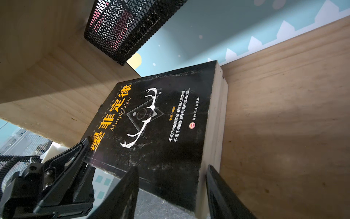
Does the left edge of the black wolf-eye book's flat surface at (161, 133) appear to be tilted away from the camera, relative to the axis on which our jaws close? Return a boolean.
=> True
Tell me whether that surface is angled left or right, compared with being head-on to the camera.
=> Left.
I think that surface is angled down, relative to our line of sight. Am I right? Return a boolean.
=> False
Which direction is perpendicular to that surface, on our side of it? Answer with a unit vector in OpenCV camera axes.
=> x=-0.50, y=-0.49, z=-0.72
